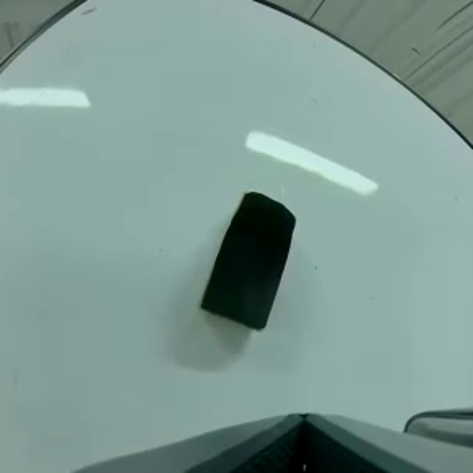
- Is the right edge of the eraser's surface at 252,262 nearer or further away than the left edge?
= further away
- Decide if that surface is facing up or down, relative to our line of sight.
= up
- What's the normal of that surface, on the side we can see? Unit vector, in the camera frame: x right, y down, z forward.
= [0.14, -0.25, -0.96]
